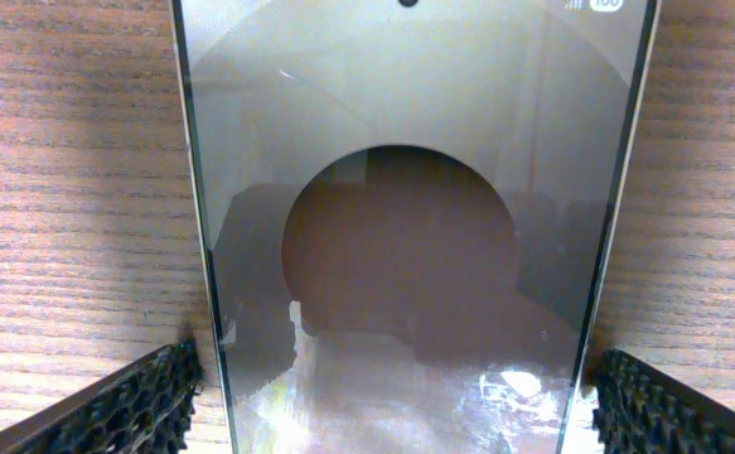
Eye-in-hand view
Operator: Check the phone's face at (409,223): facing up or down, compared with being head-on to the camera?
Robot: down
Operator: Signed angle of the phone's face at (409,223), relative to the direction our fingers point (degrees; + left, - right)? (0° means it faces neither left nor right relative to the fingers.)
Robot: 2
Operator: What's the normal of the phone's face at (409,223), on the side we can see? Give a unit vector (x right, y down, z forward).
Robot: (-0.11, 0.31, -0.94)
